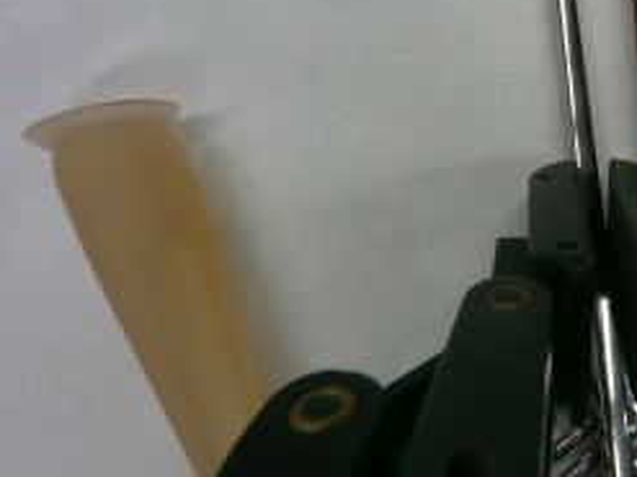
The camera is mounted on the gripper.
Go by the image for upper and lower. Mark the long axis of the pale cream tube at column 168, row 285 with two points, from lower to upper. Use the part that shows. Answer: column 240, row 460 and column 95, row 104
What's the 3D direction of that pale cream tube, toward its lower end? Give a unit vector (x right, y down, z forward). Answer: x=0.35, y=0.93, z=0.06
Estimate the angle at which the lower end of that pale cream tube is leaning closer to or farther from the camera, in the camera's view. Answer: Farther by 3°.
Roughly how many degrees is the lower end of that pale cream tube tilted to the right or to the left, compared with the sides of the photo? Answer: Right by 22°.
